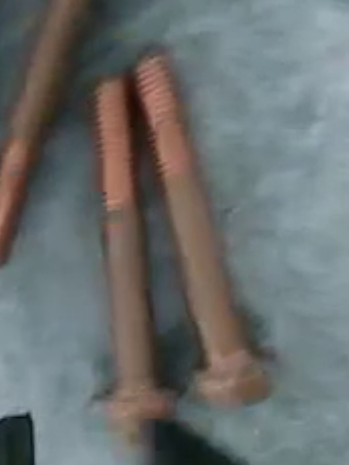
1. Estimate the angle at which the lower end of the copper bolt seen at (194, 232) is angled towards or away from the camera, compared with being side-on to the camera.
towards the camera by 5 degrees
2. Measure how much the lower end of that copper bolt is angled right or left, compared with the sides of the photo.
right by 14 degrees
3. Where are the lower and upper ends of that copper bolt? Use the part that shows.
(238, 406) and (150, 55)
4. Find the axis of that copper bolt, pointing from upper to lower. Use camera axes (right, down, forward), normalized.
x=0.25, y=0.97, z=-0.09
